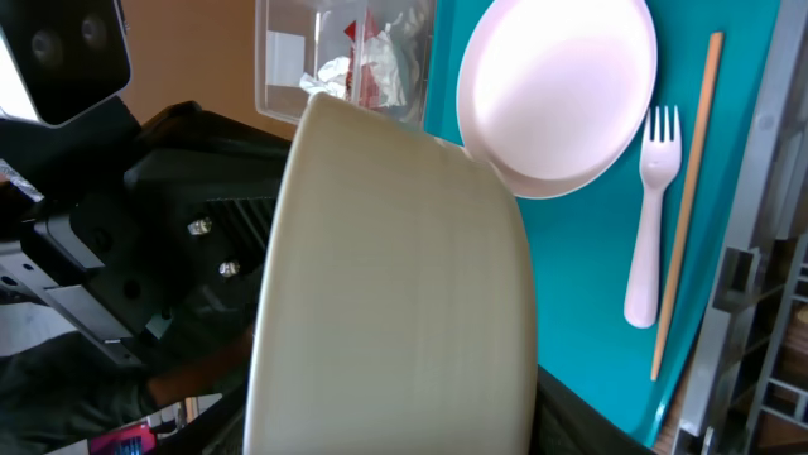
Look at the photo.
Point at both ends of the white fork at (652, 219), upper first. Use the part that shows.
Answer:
(666, 106) and (638, 327)
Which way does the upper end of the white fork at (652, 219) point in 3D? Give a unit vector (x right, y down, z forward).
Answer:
[0.03, -0.98, -0.17]
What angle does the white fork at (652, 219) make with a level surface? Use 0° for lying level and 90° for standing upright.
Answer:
2 degrees
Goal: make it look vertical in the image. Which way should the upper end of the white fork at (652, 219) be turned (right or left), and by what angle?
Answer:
turn it left by 7 degrees
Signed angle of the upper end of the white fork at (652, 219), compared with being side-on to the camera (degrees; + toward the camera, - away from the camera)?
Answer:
7
